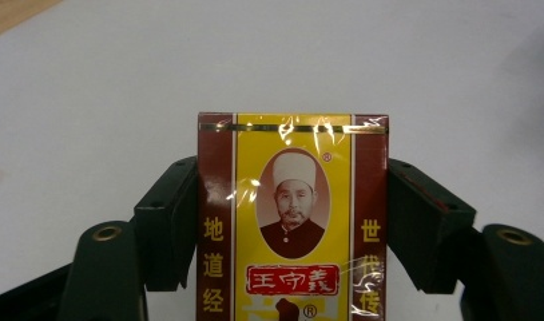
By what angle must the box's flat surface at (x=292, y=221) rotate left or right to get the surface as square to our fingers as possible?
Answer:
Turn it 1 deg right.
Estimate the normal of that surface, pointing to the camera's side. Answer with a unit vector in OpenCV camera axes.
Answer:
(0.03, -0.07, -1.00)
